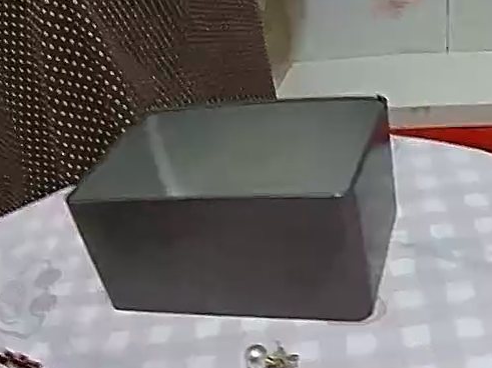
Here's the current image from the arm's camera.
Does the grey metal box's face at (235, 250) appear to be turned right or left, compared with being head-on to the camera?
left
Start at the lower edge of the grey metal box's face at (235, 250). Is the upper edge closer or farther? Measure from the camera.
closer
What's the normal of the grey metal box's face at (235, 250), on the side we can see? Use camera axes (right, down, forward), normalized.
x=-0.32, y=0.54, z=-0.78
